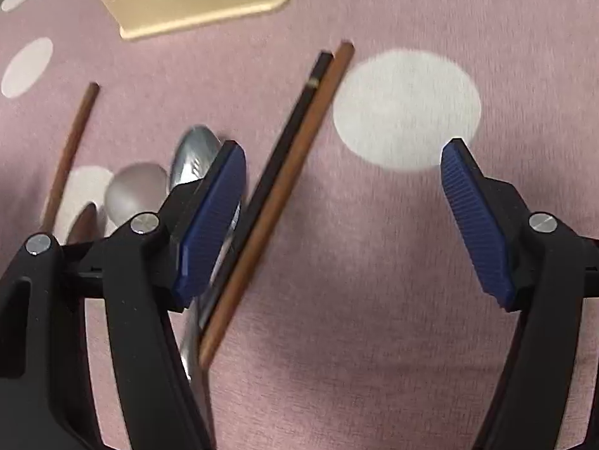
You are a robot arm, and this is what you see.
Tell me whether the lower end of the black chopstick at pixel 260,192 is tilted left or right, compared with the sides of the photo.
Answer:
Left
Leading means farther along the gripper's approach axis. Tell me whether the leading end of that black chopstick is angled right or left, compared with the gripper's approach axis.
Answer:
Right
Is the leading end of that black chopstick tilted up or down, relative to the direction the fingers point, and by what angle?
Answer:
Up by 36 deg
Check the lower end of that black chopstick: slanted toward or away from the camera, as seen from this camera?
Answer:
Toward
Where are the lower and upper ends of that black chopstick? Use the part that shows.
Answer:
196,331 and 327,51
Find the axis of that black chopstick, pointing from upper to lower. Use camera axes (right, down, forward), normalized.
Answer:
x=-0.38, y=0.91, z=-0.18
